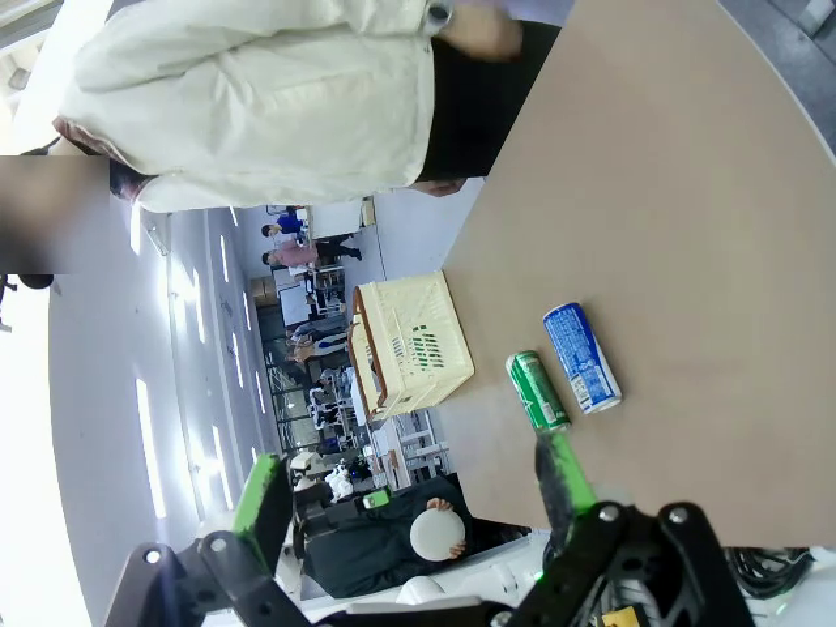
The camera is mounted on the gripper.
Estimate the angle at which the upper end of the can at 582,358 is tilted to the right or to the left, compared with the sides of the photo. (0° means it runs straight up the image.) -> Left by 25 degrees.
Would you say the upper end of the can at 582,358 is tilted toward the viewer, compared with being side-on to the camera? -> No.
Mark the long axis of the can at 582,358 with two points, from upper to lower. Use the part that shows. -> 557,307 and 605,409
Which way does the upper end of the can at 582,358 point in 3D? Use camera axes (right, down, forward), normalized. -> (-0.30, -0.84, 0.45)
